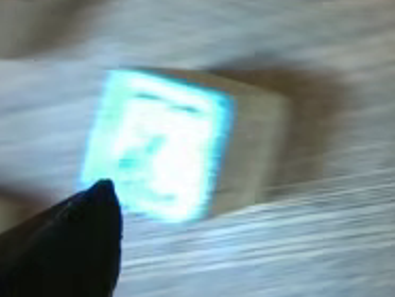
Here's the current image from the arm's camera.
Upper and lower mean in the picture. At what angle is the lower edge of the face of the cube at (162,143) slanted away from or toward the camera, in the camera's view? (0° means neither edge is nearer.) 2° away
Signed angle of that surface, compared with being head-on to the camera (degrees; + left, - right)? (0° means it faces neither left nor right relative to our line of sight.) 36
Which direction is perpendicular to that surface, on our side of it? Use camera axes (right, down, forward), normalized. (-0.55, 0.05, -0.83)
